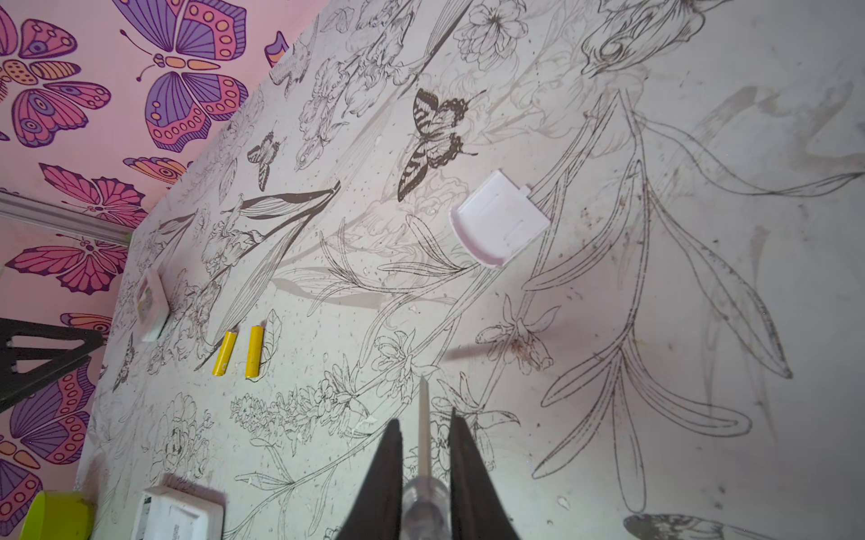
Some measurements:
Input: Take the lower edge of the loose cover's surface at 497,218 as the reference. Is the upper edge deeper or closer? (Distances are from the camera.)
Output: deeper
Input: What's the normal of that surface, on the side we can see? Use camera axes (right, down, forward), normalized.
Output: x=-0.50, y=-0.26, z=-0.83
